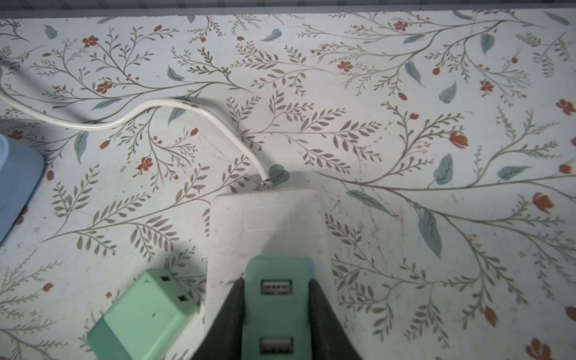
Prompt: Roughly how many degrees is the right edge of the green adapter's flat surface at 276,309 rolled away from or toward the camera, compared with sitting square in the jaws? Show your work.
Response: Normal (right, down, forward): (0.01, -0.32, -0.95)
Line between the fingertips: (1.00, 0.00, 0.06)
Result: 2 degrees toward the camera.

